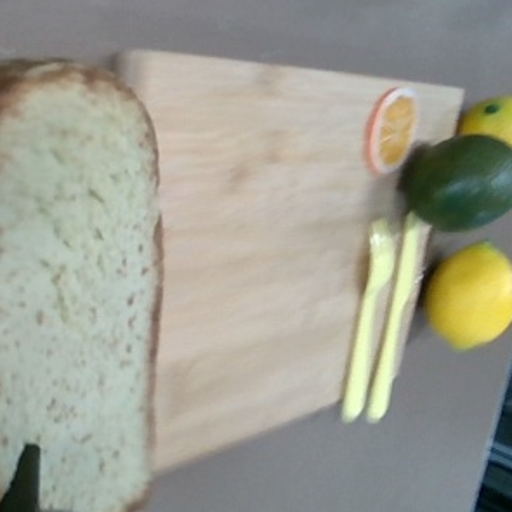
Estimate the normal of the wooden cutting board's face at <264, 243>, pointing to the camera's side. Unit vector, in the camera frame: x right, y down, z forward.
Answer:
[0.77, 0.26, -0.58]
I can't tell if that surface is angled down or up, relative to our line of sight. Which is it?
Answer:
down
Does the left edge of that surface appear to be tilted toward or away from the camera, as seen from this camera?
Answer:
toward the camera
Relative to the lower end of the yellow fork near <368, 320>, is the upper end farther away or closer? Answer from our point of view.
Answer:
closer
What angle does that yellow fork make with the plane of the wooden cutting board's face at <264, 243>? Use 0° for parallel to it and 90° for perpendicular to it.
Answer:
3°
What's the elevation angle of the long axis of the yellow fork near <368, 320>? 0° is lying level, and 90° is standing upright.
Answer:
2°
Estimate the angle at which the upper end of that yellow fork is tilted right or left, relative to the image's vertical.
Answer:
right by 11°
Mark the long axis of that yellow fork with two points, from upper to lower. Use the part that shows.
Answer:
<387, 219> and <347, 421>
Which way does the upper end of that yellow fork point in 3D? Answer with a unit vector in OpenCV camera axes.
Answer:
[0.12, -0.93, -0.34]
